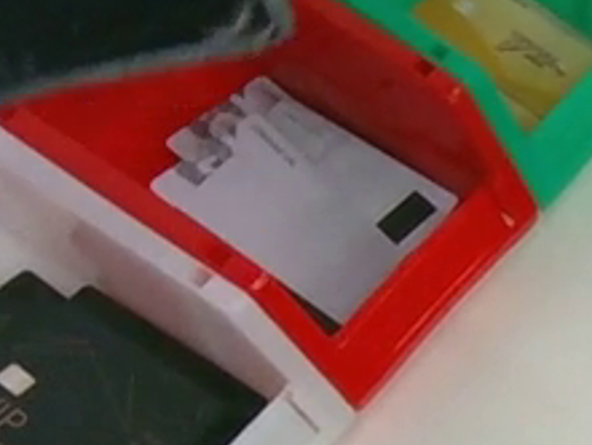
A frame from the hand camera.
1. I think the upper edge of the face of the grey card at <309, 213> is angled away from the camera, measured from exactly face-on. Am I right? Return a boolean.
true
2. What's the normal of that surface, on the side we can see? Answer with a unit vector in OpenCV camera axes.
[-0.12, -0.54, -0.84]
